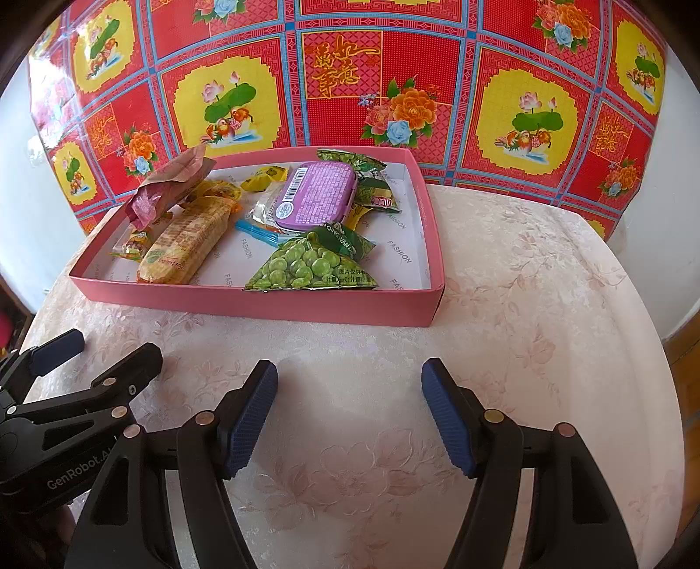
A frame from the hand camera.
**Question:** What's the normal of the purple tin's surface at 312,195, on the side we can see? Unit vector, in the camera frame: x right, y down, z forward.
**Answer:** (-0.15, -0.38, -0.91)

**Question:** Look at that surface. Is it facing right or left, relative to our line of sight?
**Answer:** left

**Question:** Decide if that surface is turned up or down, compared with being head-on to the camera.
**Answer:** up

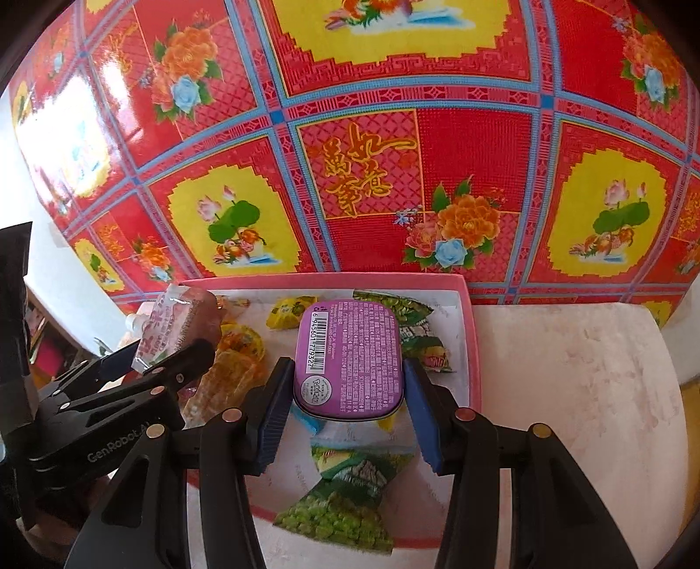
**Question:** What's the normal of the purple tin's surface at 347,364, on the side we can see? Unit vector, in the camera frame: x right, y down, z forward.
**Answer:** (0.01, -0.62, -0.78)

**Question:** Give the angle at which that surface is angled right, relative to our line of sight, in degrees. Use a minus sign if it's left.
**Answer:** 0

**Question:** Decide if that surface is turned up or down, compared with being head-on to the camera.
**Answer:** up

